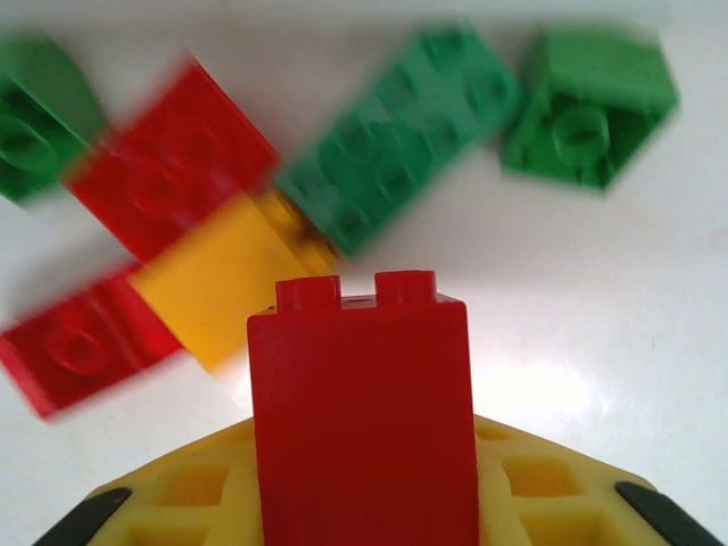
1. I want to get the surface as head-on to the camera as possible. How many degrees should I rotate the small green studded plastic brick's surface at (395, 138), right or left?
Turn it left by 4°.
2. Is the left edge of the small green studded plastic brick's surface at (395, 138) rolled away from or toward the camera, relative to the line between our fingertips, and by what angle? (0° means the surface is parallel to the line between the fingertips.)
Toward by 1°.
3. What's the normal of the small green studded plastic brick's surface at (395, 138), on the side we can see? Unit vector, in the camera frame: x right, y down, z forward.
x=0.01, y=0.24, z=-0.97
